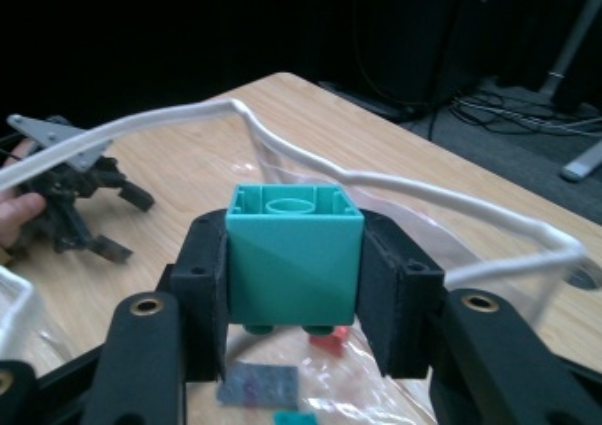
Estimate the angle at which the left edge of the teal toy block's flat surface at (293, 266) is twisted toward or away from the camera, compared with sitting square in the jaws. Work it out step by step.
Normal (right, down, forward): (0.09, 0.21, -0.97)
Line between the fingertips: (0.99, 0.01, 0.12)
Result: 2° away from the camera
